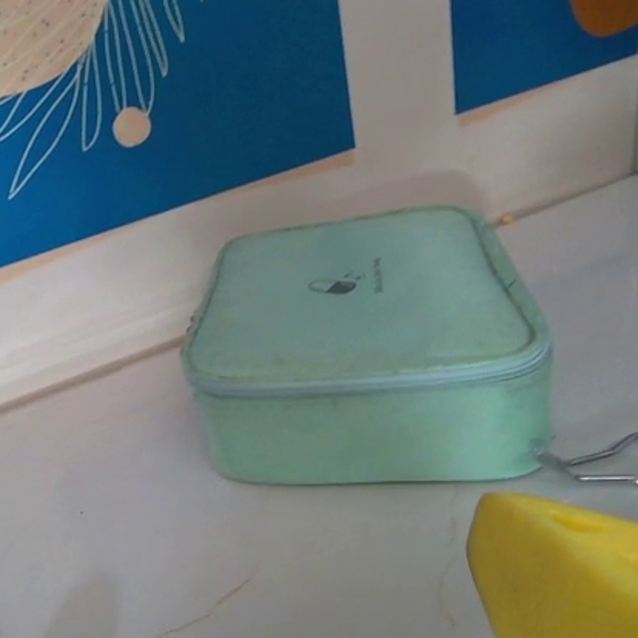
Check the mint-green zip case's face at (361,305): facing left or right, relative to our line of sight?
Left
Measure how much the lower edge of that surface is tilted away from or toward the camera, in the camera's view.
Toward the camera by 60 degrees
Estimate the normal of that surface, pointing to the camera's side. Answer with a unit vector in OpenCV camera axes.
(-0.13, -0.85, -0.50)
